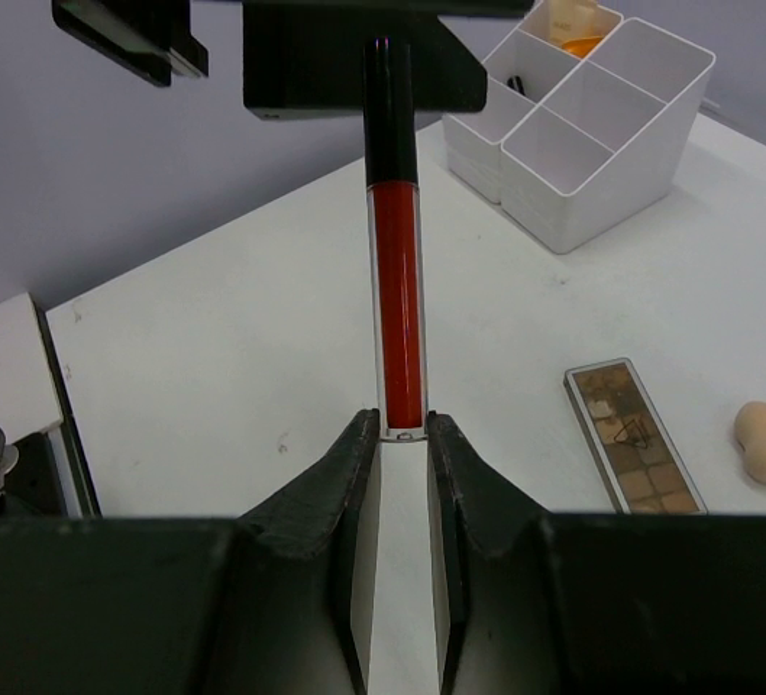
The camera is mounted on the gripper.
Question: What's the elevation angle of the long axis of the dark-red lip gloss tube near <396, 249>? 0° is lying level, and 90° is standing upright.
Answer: 35 degrees.

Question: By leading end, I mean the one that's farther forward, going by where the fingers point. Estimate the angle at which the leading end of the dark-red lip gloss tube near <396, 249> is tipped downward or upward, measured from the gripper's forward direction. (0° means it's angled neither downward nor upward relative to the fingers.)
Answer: Up by 38 degrees.

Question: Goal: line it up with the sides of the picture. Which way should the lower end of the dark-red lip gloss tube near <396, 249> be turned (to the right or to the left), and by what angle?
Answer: Turn it left by 3 degrees.

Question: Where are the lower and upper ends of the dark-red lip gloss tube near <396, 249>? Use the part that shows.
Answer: <406, 441> and <385, 38>

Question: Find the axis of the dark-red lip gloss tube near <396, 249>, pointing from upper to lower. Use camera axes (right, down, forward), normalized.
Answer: [0.05, 1.00, -0.04]

